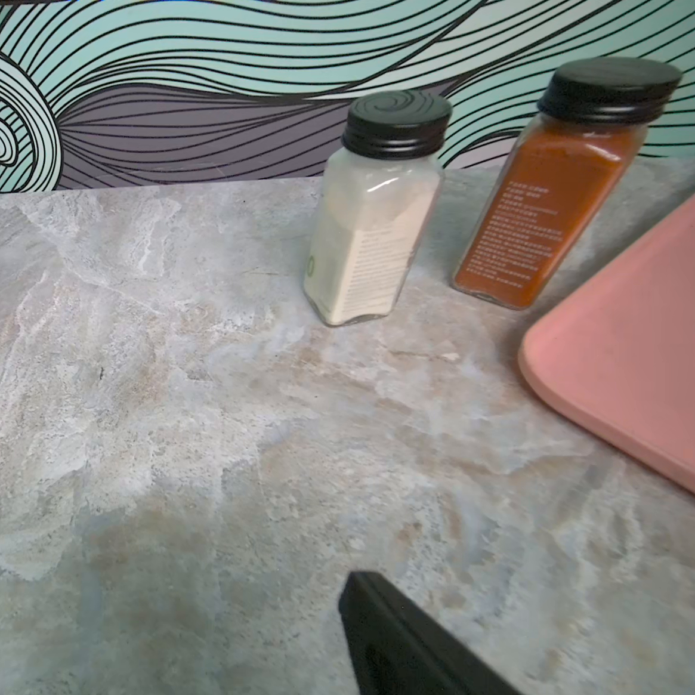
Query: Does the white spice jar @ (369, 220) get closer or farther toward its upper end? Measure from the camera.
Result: closer
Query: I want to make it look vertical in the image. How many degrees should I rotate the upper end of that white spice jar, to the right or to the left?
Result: turn it left by 18°
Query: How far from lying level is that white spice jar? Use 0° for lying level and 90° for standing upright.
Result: 84°
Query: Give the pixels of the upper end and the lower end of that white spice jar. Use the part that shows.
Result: (412, 90) and (335, 327)
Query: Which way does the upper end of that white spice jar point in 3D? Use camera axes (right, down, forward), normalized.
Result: (0.26, -0.75, -0.61)
